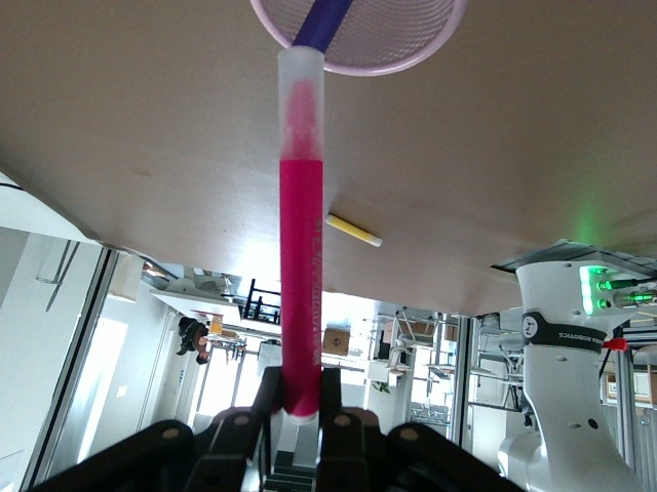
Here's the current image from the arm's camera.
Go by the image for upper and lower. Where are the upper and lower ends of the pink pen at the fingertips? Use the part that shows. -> x=299, y=46 and x=303, y=422
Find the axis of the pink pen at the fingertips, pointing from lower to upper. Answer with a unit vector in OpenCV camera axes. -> [0.00, -0.99, -0.16]
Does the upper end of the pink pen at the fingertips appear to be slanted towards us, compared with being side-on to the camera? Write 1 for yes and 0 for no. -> 1
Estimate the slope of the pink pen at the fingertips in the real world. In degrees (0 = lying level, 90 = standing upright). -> 62°
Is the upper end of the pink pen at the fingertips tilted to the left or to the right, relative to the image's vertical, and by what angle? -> to the left by 1°
